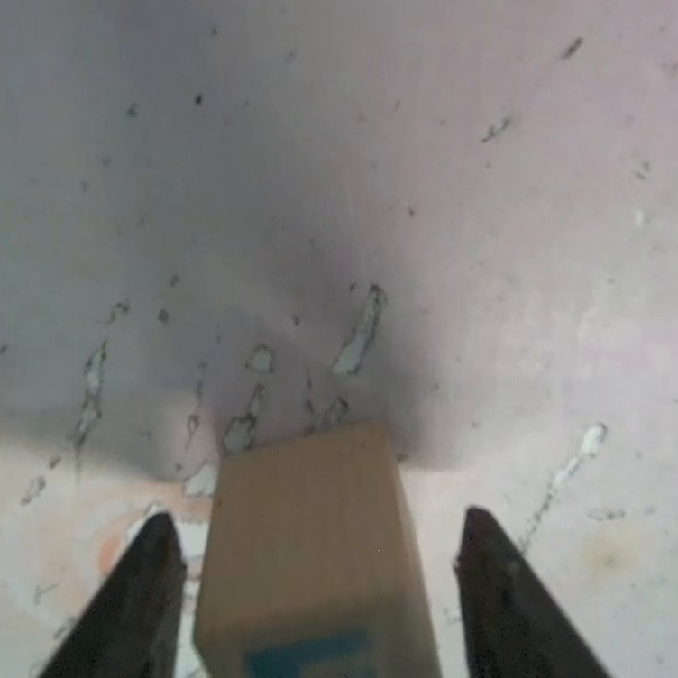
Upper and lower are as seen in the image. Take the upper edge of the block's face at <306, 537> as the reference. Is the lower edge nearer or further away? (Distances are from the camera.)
Nearer.

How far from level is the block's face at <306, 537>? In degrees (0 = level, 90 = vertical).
89°.

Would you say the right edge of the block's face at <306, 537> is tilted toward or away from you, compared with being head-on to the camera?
Toward.

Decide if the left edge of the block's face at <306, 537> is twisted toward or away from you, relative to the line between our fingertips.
Away.

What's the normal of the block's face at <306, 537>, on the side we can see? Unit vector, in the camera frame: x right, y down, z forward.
(-0.22, -0.79, -0.57)

